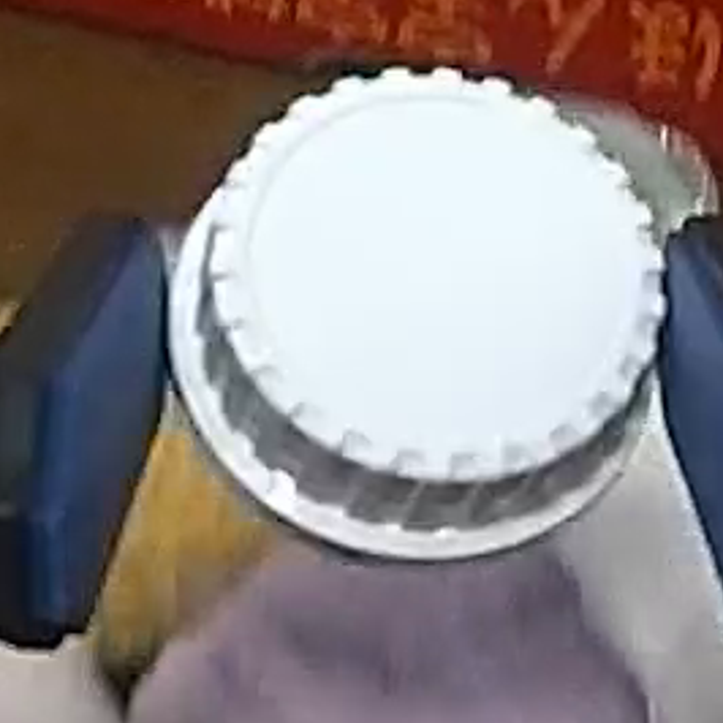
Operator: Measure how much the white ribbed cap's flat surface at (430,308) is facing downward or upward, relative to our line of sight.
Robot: up by 28°
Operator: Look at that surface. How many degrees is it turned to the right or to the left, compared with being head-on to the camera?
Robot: right by 6°
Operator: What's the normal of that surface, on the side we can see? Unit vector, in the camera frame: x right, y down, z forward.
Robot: [0.07, -0.44, -0.90]
